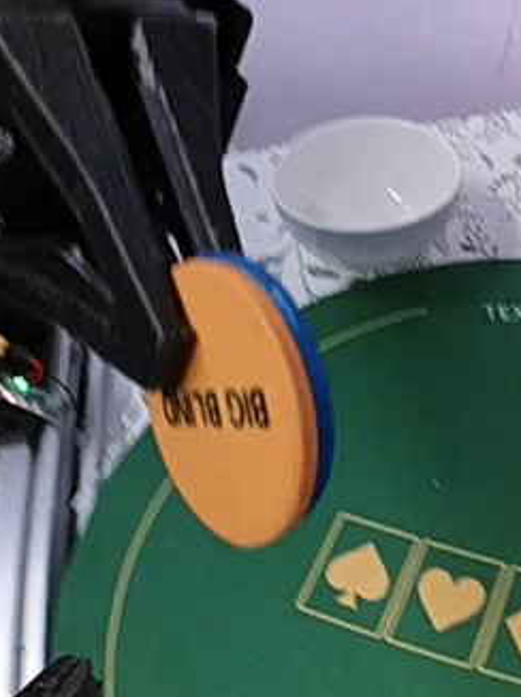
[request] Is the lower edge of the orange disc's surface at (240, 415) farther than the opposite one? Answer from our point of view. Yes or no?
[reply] Yes
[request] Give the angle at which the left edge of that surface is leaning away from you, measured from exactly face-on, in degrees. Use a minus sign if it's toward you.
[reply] 57
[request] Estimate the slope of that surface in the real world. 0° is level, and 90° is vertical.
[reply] 61°
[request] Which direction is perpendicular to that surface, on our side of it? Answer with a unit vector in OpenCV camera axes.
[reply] [-0.81, 0.14, -0.57]
